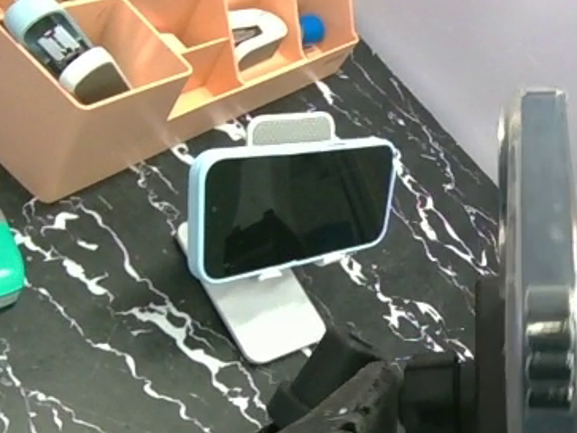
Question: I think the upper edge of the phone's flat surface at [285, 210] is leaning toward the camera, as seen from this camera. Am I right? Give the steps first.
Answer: Normal (right, down, forward): (0.64, 0.31, -0.71)
Result: yes

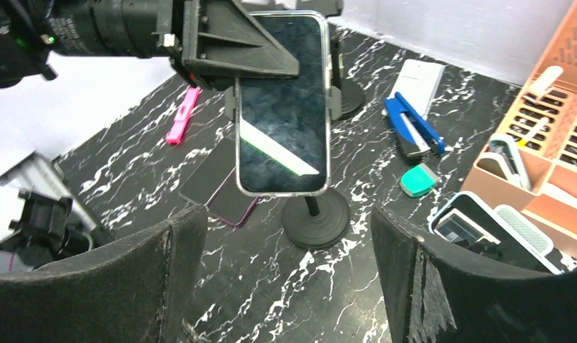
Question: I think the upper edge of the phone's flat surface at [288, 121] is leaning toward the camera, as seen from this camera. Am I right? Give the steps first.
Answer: Normal (right, down, forward): (-0.08, -0.13, -0.99)
Result: no

